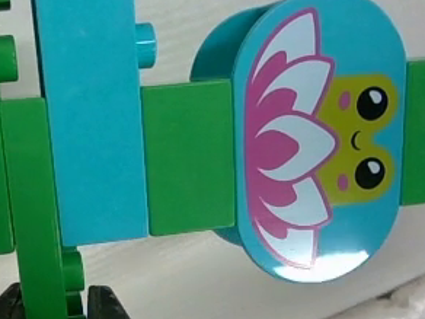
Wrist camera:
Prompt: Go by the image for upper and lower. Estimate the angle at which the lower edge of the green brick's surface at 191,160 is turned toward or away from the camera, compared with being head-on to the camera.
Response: away from the camera by 7°

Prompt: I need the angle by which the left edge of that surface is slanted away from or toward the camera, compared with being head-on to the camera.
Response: toward the camera by 15°

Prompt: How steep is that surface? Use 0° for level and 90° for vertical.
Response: 10°

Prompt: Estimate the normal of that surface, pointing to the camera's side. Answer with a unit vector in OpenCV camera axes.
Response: (0.29, 0.12, -0.95)

